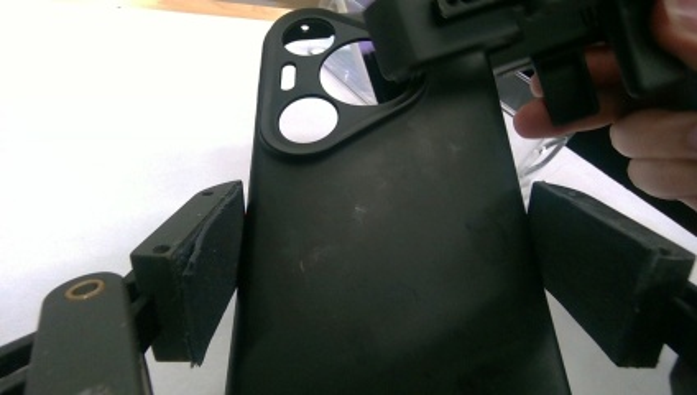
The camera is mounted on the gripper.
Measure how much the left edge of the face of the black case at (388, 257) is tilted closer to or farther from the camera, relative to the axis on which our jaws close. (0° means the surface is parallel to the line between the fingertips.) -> 4° farther from the camera
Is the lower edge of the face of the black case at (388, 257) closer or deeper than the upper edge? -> Closer
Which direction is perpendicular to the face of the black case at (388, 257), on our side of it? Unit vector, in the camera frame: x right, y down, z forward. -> [-0.06, -0.31, -0.95]
